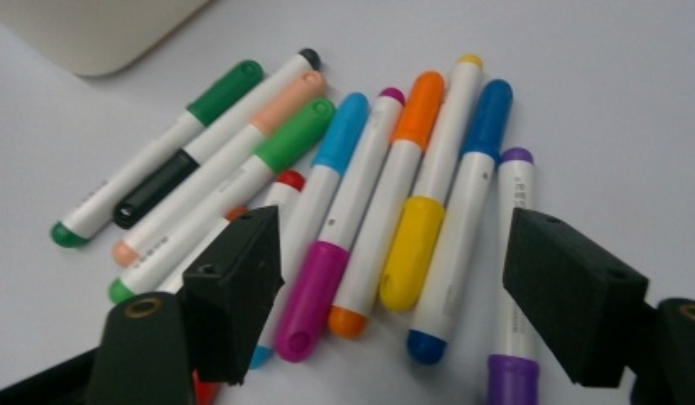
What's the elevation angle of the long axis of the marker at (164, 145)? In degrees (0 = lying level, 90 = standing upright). 2 degrees
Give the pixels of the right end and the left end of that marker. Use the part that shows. (257, 63) and (56, 243)
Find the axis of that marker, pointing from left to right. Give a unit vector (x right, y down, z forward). x=0.67, y=-0.72, z=0.19
